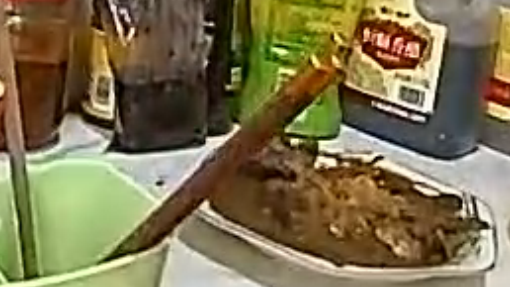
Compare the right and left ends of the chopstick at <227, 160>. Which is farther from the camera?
The left end.
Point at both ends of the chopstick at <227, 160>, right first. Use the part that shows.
<338, 54> and <113, 264>
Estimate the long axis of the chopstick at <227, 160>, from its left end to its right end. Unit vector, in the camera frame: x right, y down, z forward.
(0.67, -0.61, -0.41)
